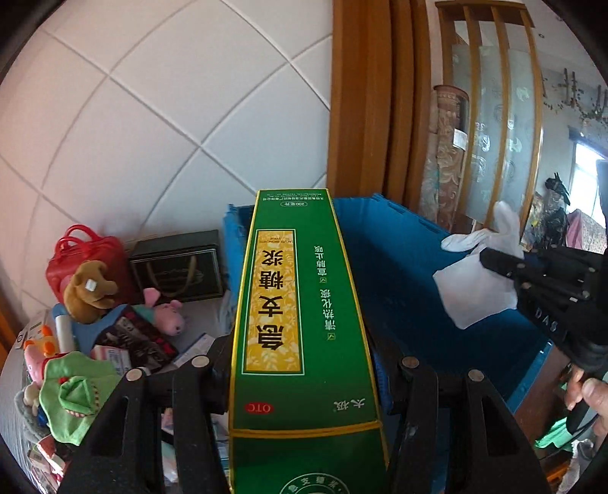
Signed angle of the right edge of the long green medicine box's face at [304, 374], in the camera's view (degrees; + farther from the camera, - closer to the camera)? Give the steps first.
Normal (right, down, forward): [0.04, -0.75, -0.66]
Result: 3

